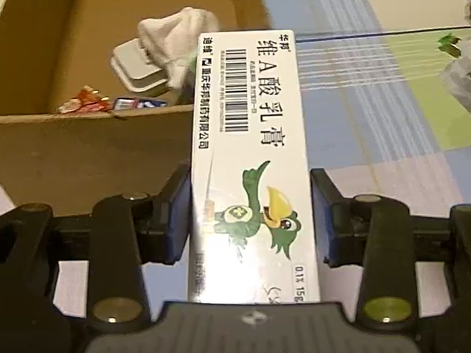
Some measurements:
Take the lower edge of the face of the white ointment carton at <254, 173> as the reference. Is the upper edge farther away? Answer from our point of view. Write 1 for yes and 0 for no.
1

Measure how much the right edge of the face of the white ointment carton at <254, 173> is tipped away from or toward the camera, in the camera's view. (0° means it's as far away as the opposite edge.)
2° toward

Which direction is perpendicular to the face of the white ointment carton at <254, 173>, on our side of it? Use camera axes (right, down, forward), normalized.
[-0.06, -0.43, -0.90]

